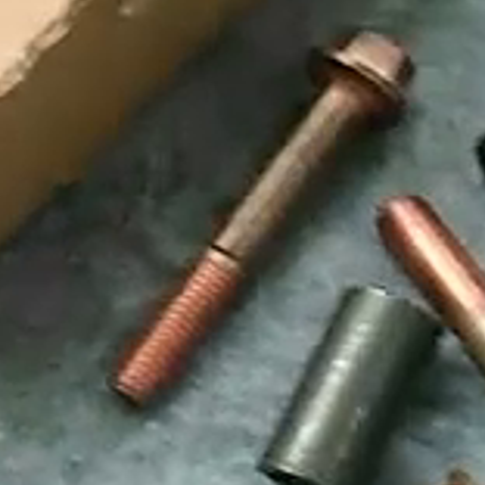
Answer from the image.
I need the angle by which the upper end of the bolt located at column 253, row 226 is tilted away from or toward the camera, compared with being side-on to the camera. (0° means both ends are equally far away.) 13° away
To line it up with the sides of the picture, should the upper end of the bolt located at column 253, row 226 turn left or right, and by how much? turn it 36° left
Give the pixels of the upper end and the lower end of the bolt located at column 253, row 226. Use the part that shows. column 389, row 38 and column 127, row 400
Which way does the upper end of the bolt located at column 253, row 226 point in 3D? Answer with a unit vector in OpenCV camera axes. (0.57, -0.80, 0.21)
